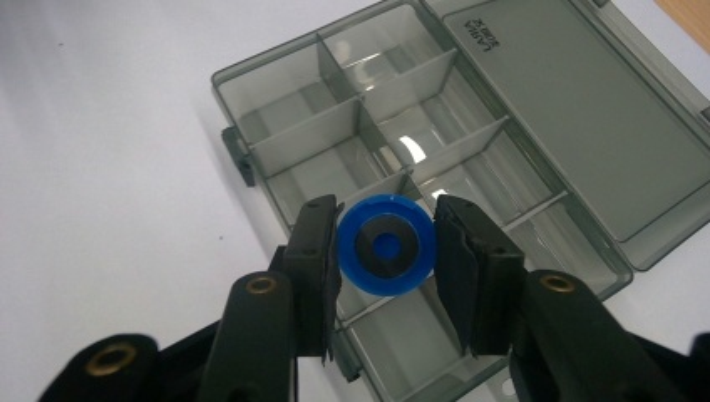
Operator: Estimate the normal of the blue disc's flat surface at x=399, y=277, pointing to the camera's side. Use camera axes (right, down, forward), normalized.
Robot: [0.18, -0.01, -0.98]
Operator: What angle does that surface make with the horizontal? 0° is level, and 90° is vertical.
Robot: 20°.
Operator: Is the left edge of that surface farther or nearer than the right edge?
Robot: Nearer.
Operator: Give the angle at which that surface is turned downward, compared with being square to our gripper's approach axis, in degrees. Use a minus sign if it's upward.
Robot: -19
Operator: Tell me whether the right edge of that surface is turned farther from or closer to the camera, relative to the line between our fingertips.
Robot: Farther.
